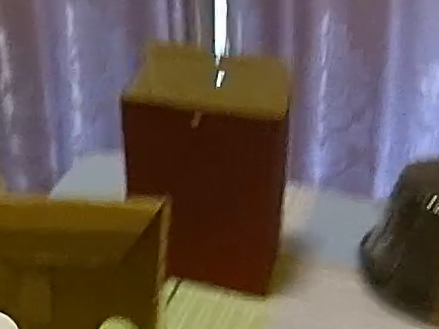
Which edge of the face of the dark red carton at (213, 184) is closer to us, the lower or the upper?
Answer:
Upper
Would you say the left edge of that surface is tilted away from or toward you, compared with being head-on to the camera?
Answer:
Away
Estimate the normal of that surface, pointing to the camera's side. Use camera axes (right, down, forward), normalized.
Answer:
x=-0.11, y=0.48, z=-0.87
